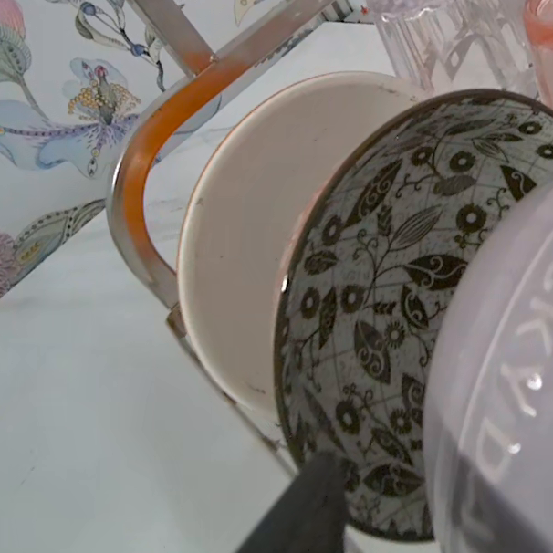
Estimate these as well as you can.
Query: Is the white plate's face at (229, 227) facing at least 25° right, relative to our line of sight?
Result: no
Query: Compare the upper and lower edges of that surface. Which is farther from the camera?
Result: the lower edge
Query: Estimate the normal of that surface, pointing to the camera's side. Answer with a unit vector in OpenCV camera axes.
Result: x=0.30, y=0.22, z=-0.93
